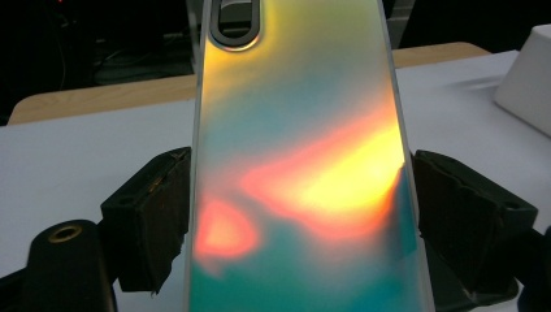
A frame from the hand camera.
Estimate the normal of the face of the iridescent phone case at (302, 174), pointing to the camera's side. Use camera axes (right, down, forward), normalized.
[0.02, -0.21, -0.98]

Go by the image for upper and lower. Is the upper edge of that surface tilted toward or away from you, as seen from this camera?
away

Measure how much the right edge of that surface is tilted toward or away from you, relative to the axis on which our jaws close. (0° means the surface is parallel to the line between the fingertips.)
1° away

